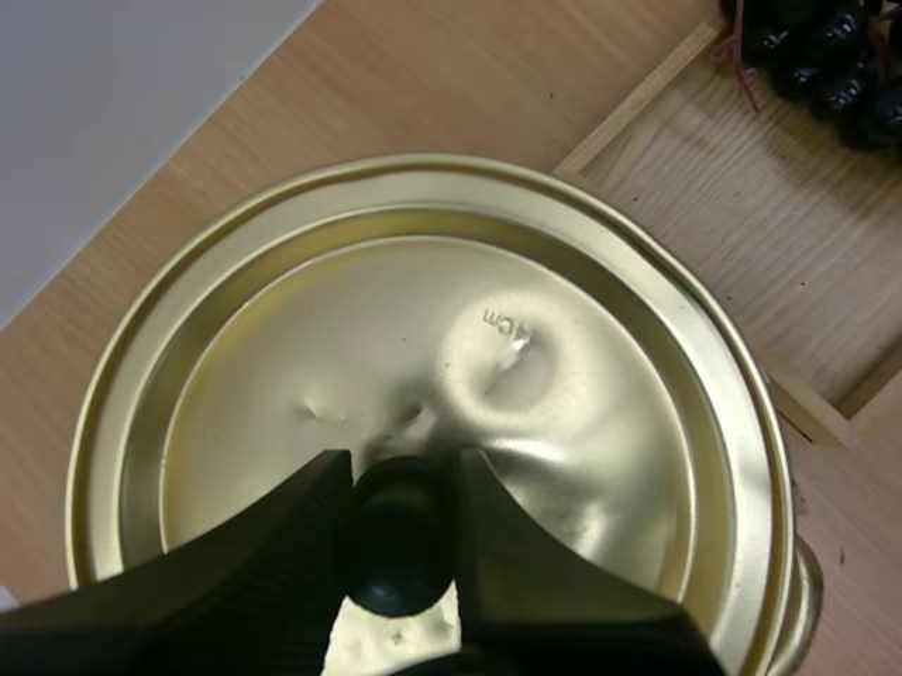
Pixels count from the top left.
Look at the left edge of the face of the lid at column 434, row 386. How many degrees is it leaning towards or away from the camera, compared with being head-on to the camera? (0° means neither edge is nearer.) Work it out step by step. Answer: Normal (right, down, forward): (-0.07, 0.01, -1.00)
Result: away by 6°
